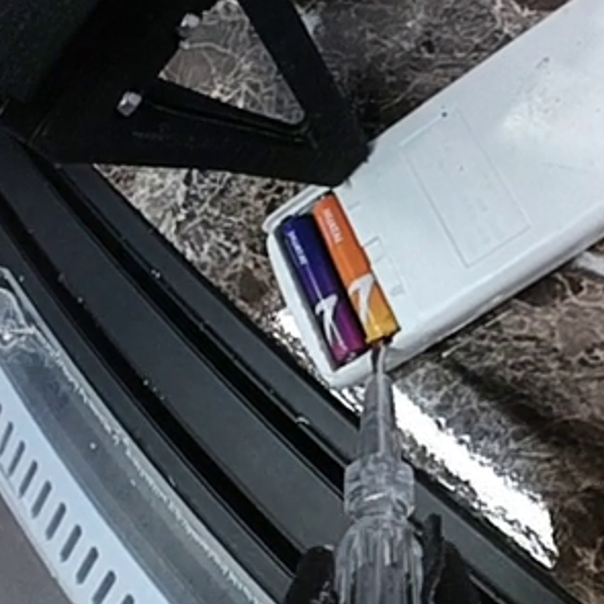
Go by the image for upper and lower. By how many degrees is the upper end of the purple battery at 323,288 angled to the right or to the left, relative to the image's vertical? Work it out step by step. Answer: Ends: upper 291,218; lower 355,358
Result: 25 deg to the left
